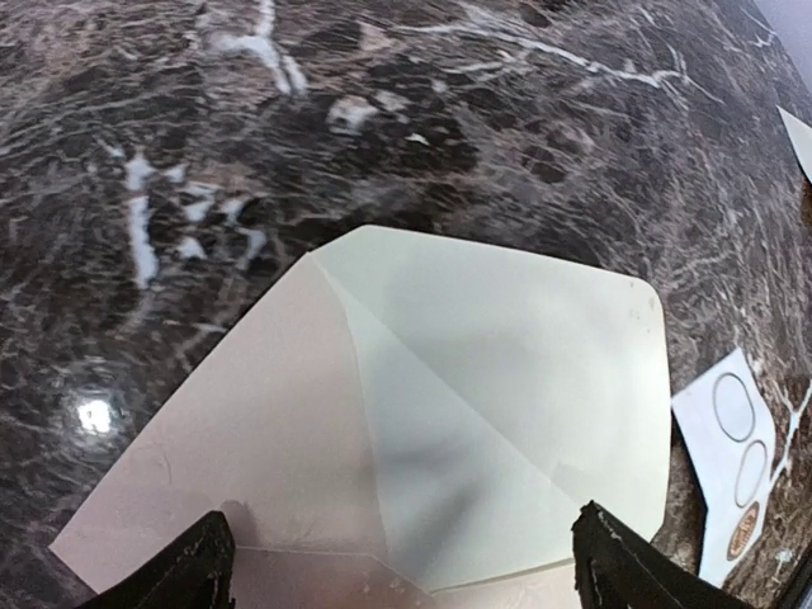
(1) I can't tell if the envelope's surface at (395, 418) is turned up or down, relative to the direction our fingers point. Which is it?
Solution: Up.
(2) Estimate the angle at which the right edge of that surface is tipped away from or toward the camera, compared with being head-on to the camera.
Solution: Away from the camera by 17 deg.
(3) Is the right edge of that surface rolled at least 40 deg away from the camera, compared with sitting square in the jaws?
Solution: No.
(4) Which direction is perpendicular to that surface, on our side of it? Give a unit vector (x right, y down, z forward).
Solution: [0.31, -0.17, -0.94]
